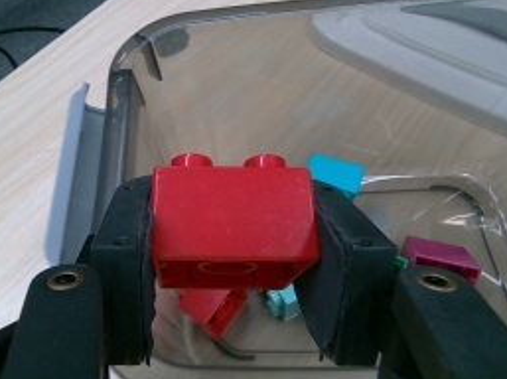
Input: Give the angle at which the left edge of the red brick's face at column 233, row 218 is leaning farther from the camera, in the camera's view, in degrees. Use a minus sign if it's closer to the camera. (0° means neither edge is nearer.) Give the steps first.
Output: Normal (right, down, forward): (0.13, -0.43, -0.89)
Result: -6
